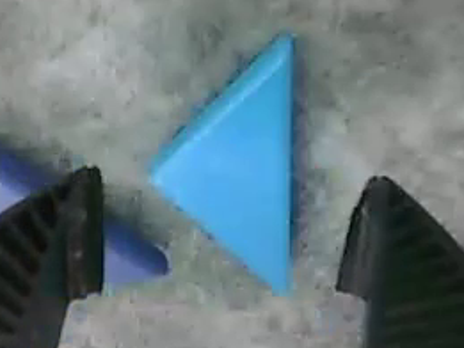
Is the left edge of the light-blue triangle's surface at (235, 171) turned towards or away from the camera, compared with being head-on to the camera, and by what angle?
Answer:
4° towards
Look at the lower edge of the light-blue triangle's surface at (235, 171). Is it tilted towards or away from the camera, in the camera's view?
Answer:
away
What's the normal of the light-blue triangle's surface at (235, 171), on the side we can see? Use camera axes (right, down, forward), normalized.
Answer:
(0.05, 0.51, -0.86)
